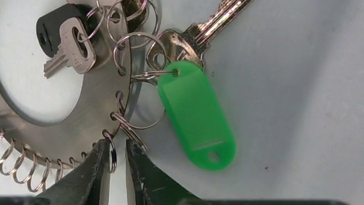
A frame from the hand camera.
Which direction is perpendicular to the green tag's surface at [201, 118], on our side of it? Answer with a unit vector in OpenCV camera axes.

x=-0.23, y=0.20, z=-0.95

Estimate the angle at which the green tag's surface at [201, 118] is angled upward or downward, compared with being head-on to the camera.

15° down

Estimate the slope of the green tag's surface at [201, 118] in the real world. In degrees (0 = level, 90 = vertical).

8°

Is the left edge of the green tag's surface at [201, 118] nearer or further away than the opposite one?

further away

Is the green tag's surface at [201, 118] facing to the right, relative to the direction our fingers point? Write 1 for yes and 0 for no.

0

